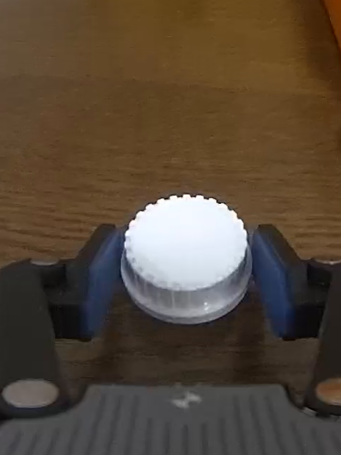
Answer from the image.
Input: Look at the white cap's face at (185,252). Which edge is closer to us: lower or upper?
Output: The lower edge.
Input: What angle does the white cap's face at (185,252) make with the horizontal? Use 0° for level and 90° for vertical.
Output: 4 deg.
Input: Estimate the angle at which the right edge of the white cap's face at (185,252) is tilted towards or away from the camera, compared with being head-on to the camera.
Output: 2 deg towards the camera.
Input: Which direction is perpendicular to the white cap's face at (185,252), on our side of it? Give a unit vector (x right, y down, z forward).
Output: [-0.05, -0.62, -0.78]
